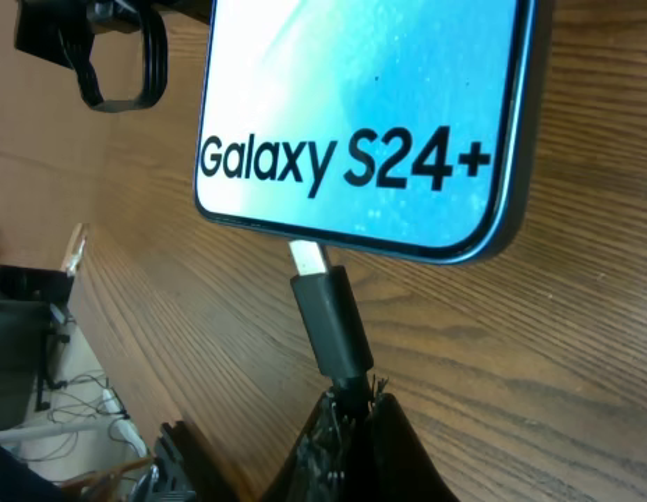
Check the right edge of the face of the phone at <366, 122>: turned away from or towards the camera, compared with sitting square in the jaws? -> towards the camera
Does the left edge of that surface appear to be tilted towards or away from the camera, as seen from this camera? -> away from the camera
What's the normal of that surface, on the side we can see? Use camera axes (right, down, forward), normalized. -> x=-0.71, y=-0.04, z=-0.70
